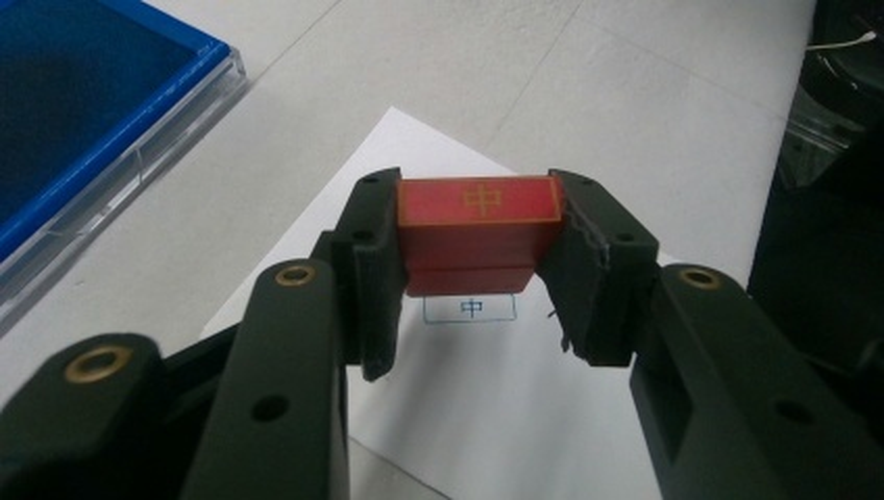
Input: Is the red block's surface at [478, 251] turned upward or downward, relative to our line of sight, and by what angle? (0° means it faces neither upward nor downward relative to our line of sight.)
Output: down by 65 degrees
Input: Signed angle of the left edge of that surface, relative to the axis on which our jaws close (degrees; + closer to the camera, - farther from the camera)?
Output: 3
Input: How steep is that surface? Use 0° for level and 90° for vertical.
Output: 89 degrees
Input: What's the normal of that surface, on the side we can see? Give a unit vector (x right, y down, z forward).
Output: x=0.05, y=0.90, z=-0.43
